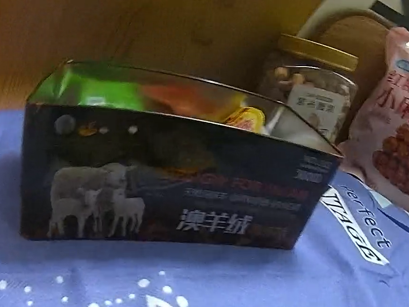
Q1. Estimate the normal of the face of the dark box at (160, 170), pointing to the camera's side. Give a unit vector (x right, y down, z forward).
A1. [0.21, 0.42, -0.88]

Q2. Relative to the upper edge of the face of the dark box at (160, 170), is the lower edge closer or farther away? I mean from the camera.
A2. Farther away.

